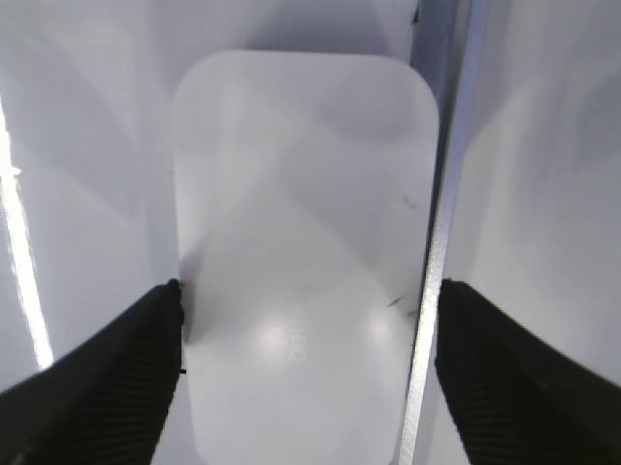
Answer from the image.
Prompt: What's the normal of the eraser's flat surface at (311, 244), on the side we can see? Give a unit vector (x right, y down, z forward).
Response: x=0.02, y=0.39, z=-0.92

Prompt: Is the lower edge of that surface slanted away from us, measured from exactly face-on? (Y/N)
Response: Y

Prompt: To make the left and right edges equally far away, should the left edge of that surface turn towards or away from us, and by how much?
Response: turn it 1 degree away from us

